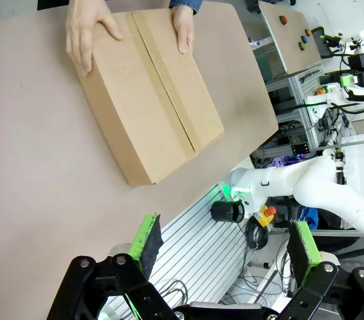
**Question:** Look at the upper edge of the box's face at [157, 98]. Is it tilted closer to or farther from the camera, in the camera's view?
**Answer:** farther

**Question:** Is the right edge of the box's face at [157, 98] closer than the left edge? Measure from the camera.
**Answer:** no

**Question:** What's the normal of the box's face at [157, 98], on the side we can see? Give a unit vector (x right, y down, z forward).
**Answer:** (0.61, -0.10, -0.78)

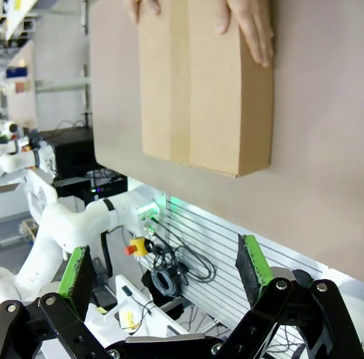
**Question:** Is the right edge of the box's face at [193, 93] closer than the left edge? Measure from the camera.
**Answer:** yes

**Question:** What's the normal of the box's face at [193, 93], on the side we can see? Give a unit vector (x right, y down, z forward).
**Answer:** (-0.72, 0.20, -0.66)

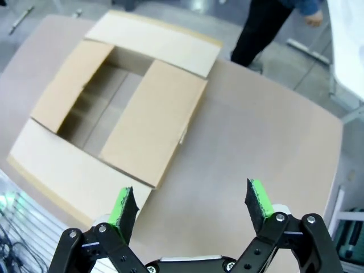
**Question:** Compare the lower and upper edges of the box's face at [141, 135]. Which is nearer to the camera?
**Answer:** lower

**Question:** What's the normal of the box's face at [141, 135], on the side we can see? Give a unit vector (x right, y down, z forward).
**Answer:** (0.02, -0.28, -0.96)

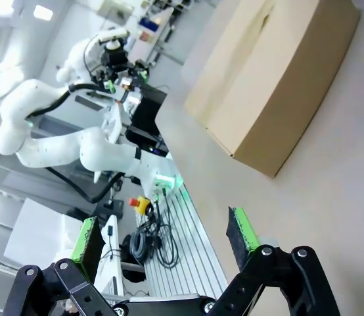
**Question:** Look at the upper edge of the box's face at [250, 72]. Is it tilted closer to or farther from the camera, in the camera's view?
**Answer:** farther

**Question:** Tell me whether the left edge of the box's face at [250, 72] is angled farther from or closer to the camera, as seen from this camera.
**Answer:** farther

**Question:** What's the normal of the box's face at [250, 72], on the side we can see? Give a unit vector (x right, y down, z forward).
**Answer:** (-0.82, -0.33, -0.46)

